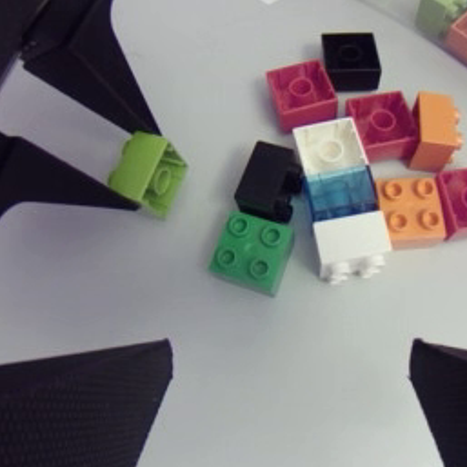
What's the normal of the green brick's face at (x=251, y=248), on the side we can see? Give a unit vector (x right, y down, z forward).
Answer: [-0.19, -0.30, -0.94]
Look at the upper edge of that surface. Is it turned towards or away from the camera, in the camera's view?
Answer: away from the camera
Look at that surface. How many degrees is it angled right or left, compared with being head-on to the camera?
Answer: left by 9°
